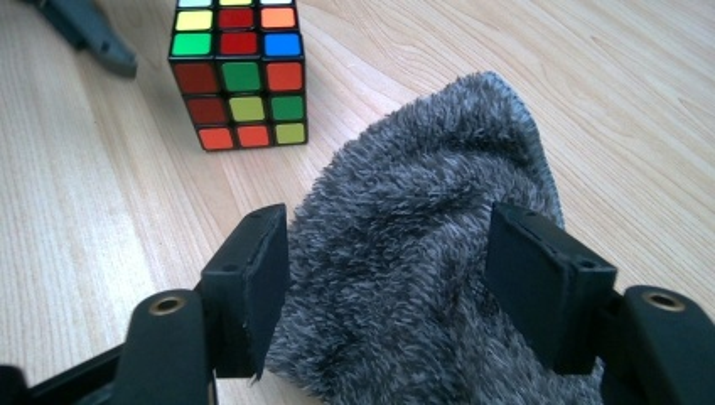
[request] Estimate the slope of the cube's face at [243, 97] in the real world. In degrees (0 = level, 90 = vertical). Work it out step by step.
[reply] Normal (right, down, forward): x=0.18, y=0.82, z=-0.54
Up: x=0.08, y=-0.52, z=-0.85
Result: 88°
